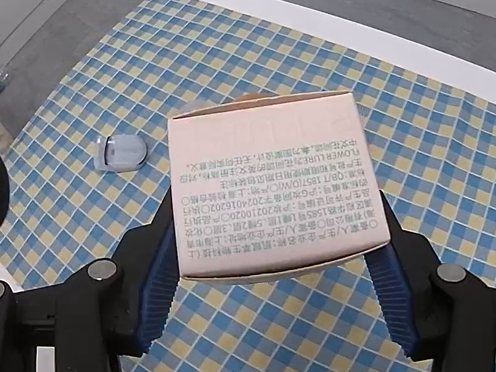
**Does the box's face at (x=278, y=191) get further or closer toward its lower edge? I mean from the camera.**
closer

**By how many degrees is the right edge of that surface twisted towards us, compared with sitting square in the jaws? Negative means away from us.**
-1

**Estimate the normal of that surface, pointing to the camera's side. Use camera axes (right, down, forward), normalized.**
[-0.04, -0.27, -0.96]

